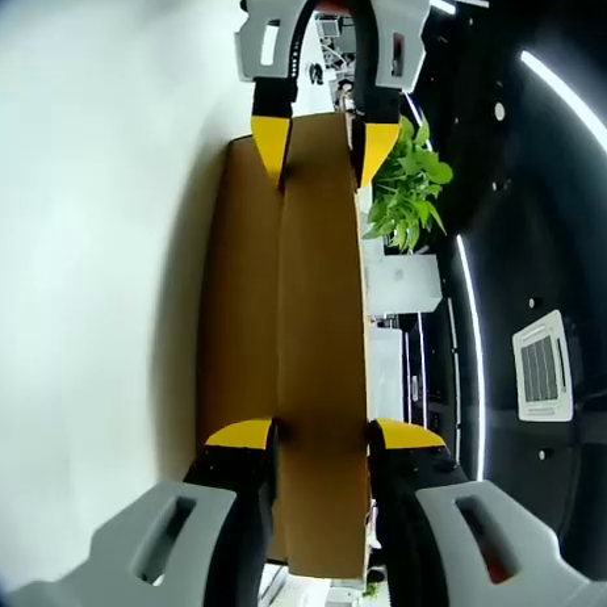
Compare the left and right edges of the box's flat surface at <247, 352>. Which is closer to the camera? Right
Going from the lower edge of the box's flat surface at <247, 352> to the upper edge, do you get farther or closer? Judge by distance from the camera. Farther
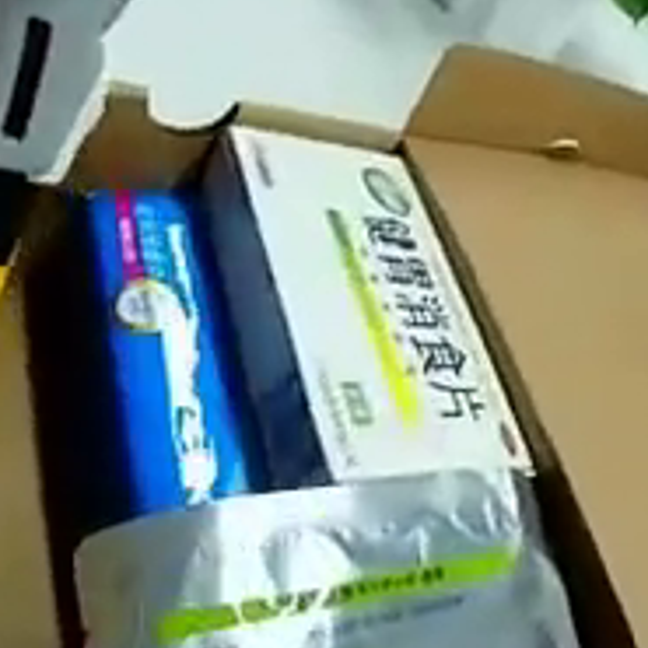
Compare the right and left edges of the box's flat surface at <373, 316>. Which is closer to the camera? Left
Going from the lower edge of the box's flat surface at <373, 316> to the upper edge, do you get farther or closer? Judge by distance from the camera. Farther
